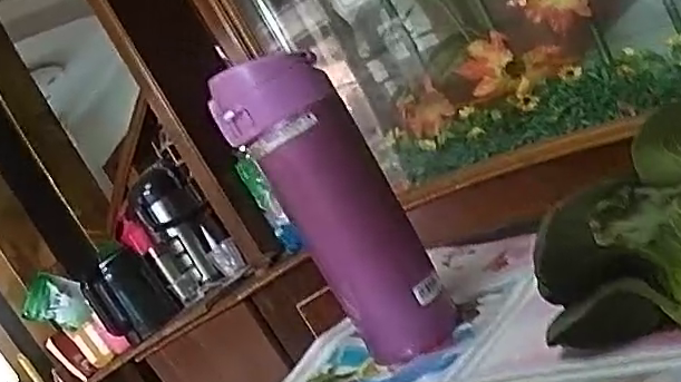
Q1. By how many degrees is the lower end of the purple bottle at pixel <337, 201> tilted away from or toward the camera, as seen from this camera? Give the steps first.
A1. Ends: lower <430, 351>; upper <244, 57>
Axis, upper to lower (right, down, forward): [0.52, 0.85, 0.06]
Result: 4° away from the camera

